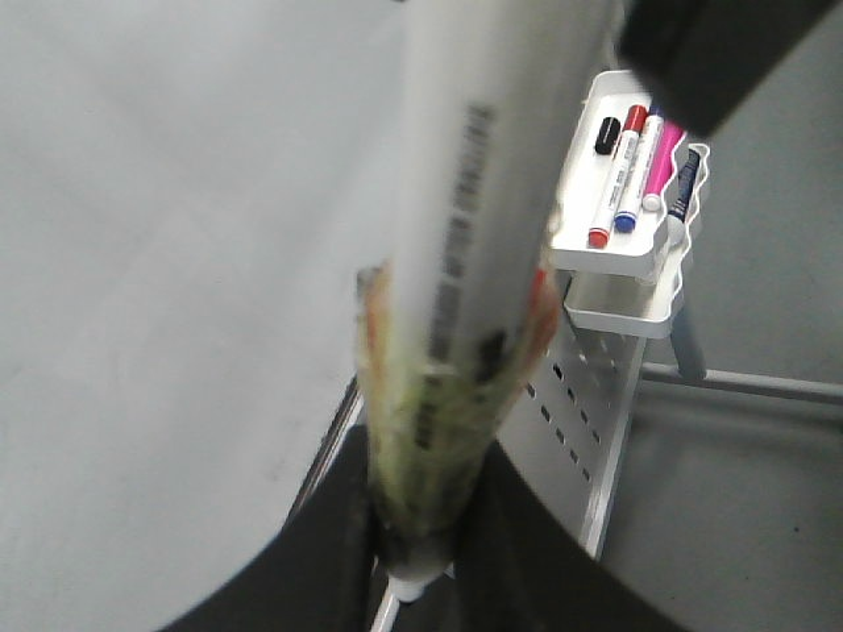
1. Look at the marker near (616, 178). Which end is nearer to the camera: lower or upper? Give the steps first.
Ends: lower (595, 247); upper (639, 105)
Axis, upper to lower (right, down, forward): [-0.36, 0.85, -0.38]
Result: the lower end
